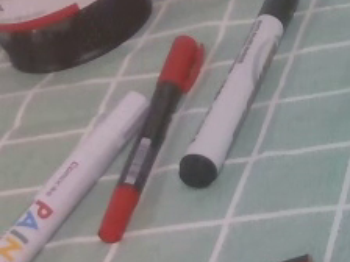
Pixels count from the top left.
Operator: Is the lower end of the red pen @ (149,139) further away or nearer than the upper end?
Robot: Nearer.
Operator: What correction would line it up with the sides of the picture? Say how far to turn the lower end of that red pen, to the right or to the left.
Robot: Turn it to the right by 23°.
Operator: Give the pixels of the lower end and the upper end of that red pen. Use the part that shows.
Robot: (105,241) and (192,38)
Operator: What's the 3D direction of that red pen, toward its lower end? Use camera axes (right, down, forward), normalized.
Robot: x=-0.26, y=0.66, z=-0.70
